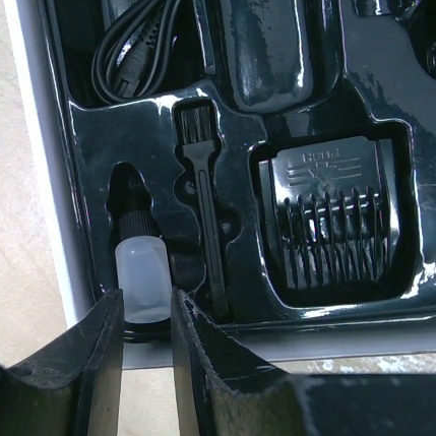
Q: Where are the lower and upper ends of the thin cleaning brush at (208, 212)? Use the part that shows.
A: (221, 317) and (193, 103)
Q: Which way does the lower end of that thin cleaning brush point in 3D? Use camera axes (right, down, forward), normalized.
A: (0.13, 0.99, 0.03)
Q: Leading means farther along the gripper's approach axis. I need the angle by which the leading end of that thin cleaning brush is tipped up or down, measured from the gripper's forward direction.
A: 45 deg up
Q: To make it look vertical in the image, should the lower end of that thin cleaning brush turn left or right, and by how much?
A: turn it 7 deg left
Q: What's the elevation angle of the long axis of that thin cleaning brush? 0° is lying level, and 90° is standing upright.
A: 2 deg
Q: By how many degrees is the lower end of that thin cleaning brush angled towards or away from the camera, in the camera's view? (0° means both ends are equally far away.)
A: 1 deg away
